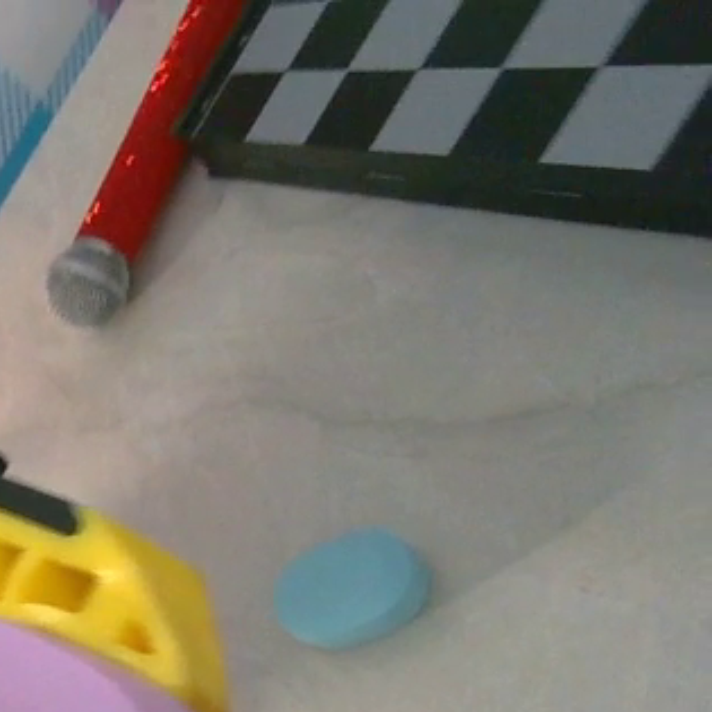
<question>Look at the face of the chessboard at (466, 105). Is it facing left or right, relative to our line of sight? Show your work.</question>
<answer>Normal (right, down, forward): x=-0.43, y=-0.48, z=-0.77
Result: left</answer>
